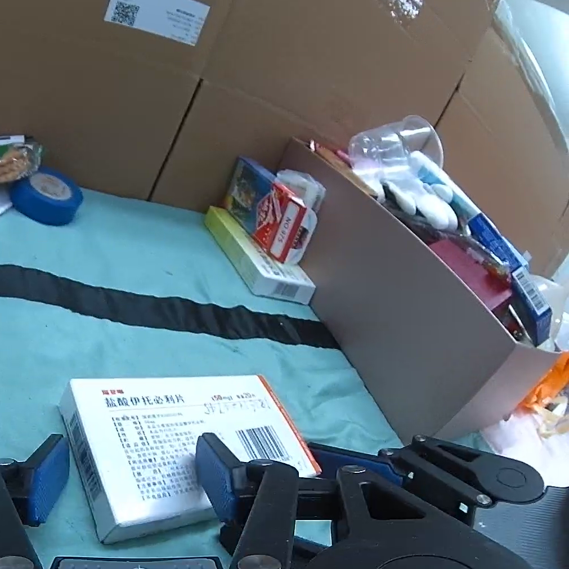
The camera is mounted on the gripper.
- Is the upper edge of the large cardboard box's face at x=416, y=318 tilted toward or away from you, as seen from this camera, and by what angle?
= 1° away.
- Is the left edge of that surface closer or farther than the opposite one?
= Farther.
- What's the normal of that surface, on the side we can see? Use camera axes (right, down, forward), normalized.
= x=-0.75, y=-0.05, z=-0.66
